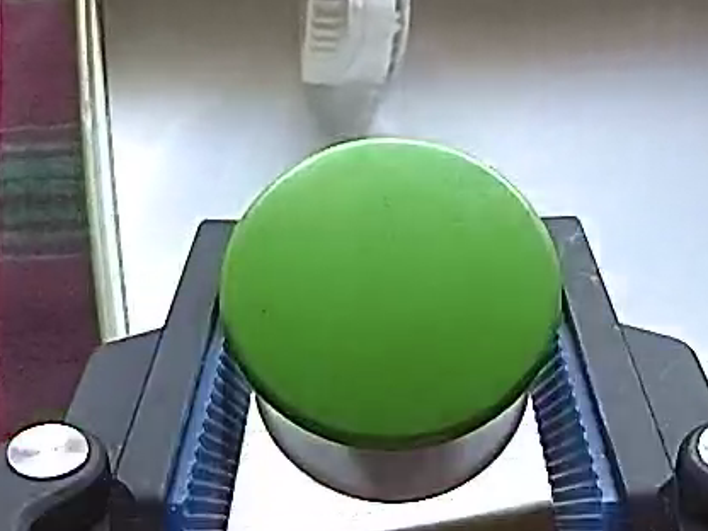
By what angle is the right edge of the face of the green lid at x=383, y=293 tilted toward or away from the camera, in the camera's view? 1 degree away.
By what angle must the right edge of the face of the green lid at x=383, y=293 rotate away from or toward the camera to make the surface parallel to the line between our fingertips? 0 degrees.
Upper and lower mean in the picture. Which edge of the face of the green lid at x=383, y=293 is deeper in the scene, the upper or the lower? Upper.
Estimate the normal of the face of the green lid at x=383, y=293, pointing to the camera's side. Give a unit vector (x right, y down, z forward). (-0.01, -0.38, -0.92)
